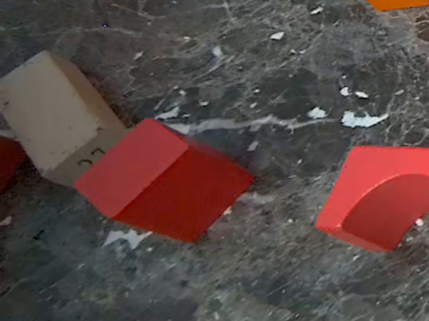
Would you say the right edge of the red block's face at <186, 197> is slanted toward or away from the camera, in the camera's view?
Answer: away
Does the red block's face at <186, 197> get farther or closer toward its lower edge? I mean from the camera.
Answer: farther
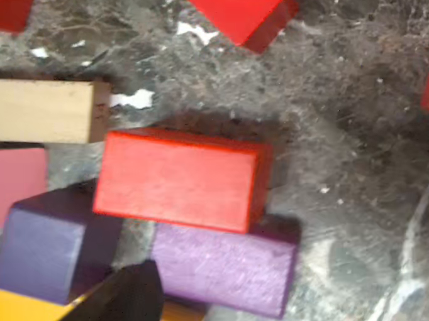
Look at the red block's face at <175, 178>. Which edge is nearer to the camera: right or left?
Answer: right
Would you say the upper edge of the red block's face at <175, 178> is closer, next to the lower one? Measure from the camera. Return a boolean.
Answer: true
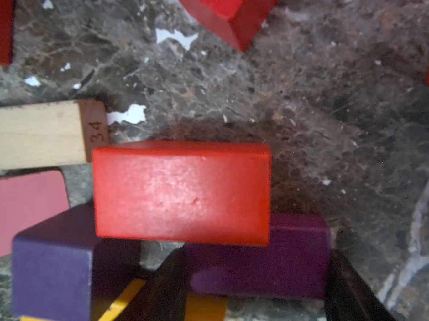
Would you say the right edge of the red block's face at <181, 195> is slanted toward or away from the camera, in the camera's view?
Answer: toward
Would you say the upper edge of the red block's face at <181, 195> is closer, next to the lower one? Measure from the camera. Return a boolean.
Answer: true
